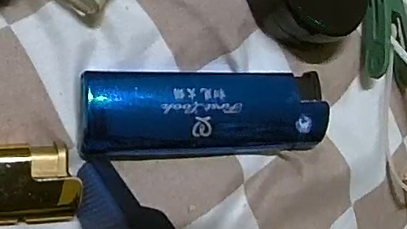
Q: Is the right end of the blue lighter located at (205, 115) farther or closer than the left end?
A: Farther
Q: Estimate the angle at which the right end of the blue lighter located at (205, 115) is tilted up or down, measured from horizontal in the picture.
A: Up by 1 deg
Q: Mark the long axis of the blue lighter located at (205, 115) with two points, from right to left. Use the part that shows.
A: (329, 111) and (77, 116)
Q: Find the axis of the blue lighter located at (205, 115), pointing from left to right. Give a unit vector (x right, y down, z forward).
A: [0.91, 0.00, 0.41]
